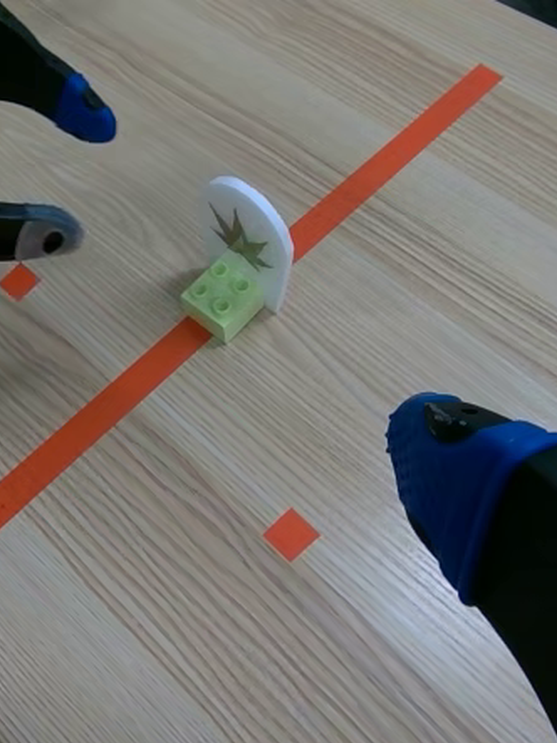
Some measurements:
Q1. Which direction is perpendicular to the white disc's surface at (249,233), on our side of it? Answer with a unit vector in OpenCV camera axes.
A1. [-0.60, 0.72, -0.35]

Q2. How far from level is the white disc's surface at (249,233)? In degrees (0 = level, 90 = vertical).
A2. 88 degrees.

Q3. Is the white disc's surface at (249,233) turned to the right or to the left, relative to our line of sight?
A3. Left.

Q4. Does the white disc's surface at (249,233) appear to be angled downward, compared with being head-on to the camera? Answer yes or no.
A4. Yes.

